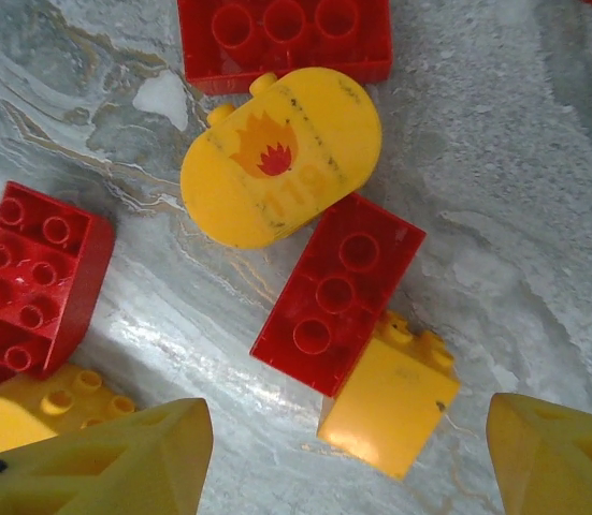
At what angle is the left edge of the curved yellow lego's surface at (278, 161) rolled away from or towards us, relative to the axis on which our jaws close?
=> 2° away from us.
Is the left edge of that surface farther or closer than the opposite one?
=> Farther.
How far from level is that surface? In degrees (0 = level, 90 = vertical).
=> 1°.
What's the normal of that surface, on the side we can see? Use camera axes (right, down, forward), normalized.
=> [-0.15, 0.13, -0.98]
